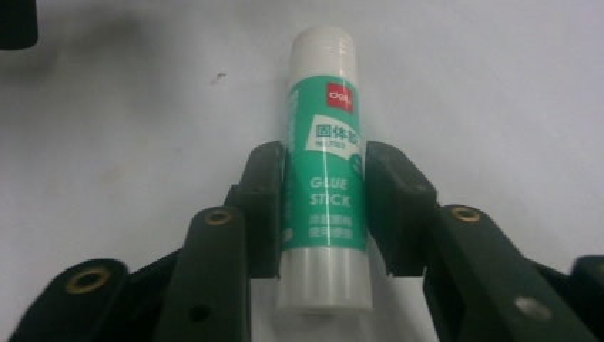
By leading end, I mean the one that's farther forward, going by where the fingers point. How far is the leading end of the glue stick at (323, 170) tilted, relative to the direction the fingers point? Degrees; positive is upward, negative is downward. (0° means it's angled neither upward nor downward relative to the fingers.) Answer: 46
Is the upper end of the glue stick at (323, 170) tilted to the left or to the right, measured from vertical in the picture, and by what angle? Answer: 1° left
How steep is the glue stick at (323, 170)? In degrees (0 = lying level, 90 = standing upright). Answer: 2°
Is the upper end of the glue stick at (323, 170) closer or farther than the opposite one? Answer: Farther
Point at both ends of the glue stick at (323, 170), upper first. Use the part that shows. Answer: (321, 27) and (324, 313)
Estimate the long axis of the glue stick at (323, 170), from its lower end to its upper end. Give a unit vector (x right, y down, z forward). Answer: x=0.02, y=-0.90, z=0.44
